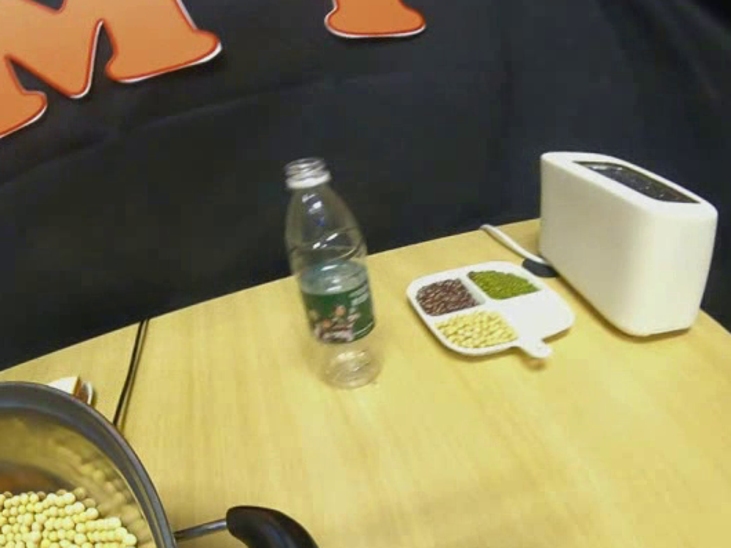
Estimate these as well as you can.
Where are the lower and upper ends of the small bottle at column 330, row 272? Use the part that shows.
column 350, row 387 and column 304, row 158
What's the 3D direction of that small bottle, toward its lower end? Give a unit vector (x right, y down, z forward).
x=0.11, y=0.93, z=0.36
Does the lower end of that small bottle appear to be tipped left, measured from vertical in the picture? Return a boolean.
False
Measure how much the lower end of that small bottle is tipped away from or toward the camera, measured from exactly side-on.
22° away from the camera
